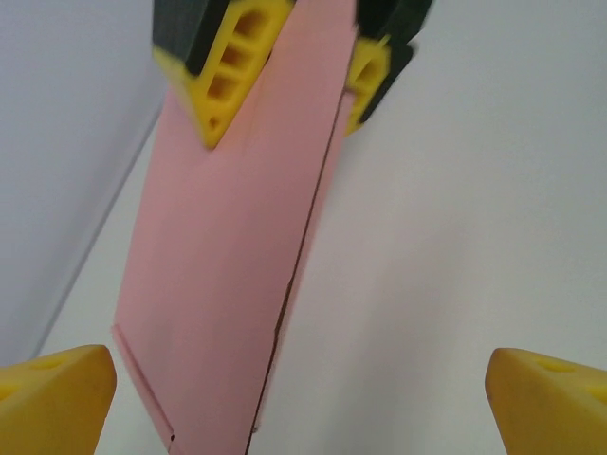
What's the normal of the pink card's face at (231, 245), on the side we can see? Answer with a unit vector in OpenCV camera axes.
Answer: (-0.73, -0.15, -0.67)
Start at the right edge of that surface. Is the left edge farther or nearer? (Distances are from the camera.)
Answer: farther
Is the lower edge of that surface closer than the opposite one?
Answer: yes
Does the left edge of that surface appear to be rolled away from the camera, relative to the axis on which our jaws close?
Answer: yes
